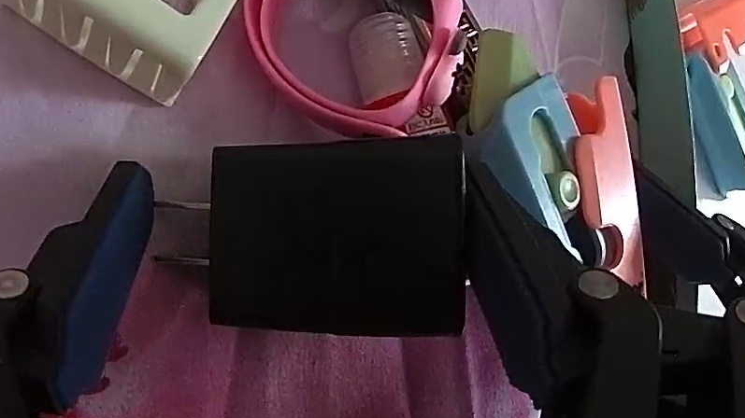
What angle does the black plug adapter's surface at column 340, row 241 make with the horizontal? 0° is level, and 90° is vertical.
30 degrees
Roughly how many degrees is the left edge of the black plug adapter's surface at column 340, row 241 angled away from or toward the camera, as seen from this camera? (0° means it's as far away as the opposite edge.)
7 degrees away
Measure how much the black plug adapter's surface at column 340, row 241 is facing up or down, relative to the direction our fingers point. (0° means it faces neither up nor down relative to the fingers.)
36 degrees up
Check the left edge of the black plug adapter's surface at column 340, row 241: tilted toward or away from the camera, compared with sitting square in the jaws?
away
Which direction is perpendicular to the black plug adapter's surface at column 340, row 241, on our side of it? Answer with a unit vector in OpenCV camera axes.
[-0.07, -0.04, -1.00]
